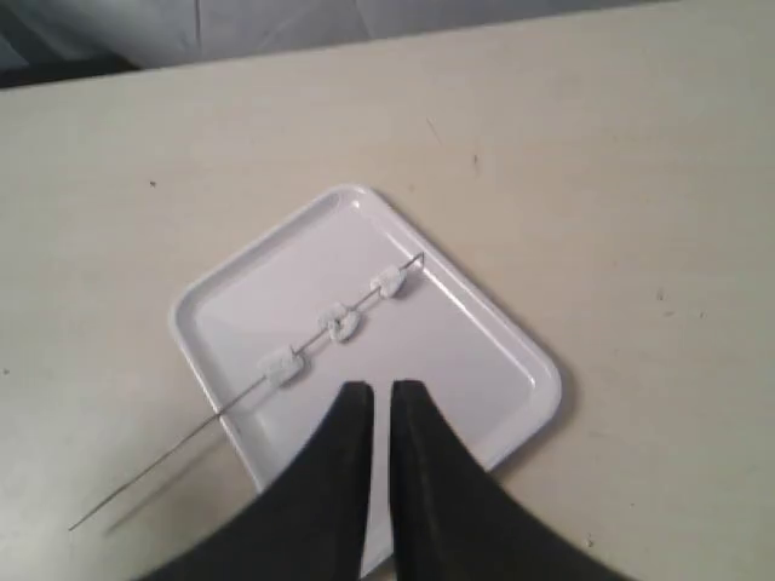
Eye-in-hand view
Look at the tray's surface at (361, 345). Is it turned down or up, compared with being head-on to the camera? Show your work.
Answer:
Normal (right, down, forward): [-0.25, -0.51, -0.82]
Result: Up
